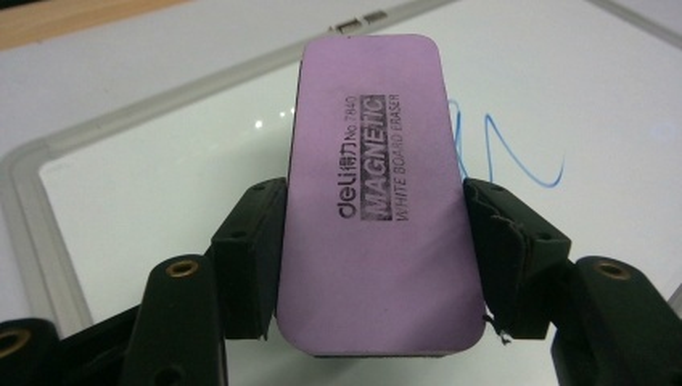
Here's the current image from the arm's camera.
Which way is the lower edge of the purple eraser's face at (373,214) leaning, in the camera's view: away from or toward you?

Toward.

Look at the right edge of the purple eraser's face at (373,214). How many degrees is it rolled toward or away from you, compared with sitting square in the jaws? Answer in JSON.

{"direction": "none", "degrees": 0}

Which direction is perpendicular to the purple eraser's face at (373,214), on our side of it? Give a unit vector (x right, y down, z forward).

[0.00, -0.40, -0.91]

